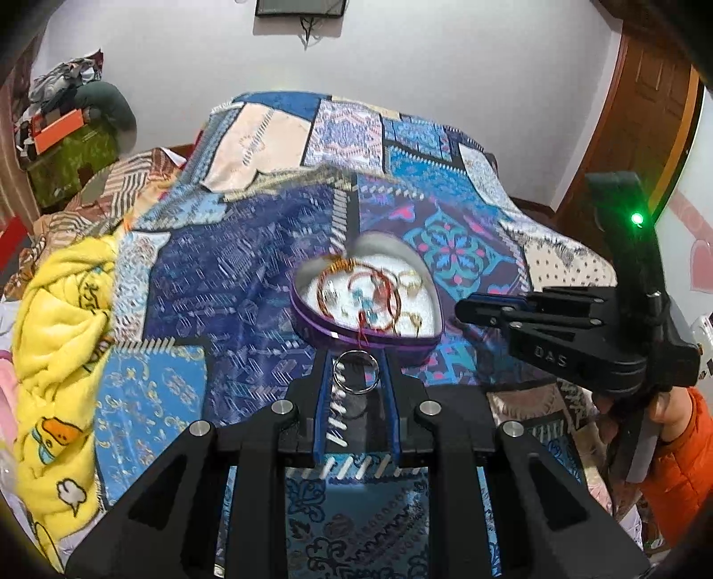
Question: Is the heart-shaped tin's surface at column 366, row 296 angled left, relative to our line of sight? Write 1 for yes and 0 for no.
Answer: 0

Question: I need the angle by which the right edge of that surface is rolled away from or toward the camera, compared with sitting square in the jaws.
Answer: away by 8°

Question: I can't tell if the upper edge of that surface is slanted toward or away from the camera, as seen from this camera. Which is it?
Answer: away

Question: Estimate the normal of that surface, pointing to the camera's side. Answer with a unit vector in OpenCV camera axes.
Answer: [0.16, -0.61, -0.77]

